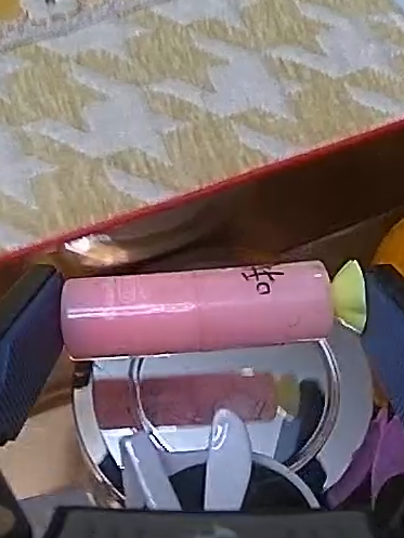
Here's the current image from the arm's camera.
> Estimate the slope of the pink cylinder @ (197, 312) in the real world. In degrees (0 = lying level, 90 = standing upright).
3 deg.
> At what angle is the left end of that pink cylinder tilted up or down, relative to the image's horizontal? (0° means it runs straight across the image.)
Down by 5 deg.
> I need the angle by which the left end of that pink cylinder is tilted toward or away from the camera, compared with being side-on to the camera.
Toward the camera by 4 deg.
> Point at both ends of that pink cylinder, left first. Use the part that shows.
(62, 322) and (332, 297)
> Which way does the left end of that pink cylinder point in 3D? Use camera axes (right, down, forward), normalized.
x=-0.99, y=0.09, z=-0.08
